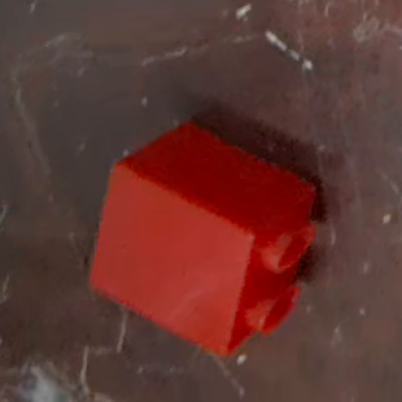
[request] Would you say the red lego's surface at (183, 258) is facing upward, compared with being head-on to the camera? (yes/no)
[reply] no
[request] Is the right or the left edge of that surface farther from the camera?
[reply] left
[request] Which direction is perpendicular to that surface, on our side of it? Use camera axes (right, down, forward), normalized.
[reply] (-0.71, 0.45, -0.54)
